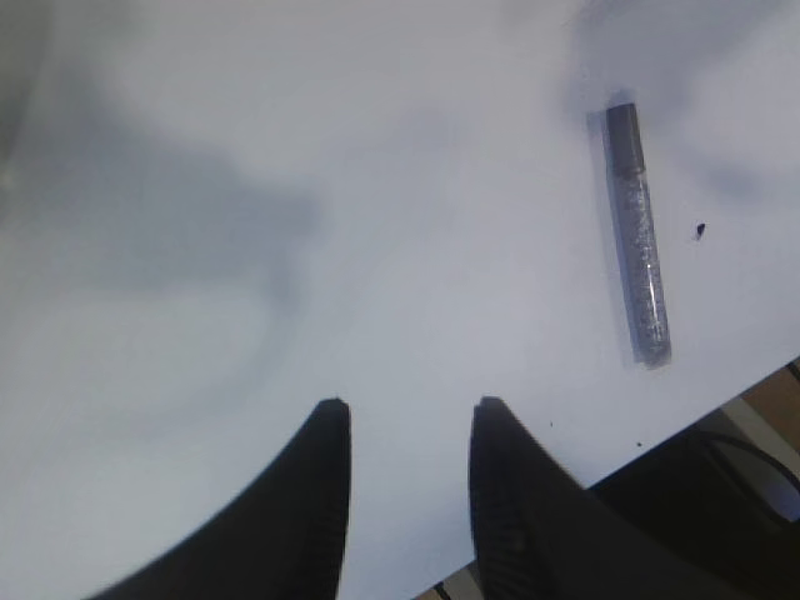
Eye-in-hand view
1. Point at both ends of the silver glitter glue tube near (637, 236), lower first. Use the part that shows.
(655, 365) and (619, 105)
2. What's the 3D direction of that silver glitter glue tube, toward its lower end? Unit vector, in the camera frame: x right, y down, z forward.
(0.19, 0.97, 0.18)
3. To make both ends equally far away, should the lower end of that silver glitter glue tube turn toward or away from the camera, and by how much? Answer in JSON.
{"turn": "toward", "degrees": 8}
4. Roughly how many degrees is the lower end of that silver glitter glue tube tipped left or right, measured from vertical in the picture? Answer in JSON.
{"direction": "right", "degrees": 8}
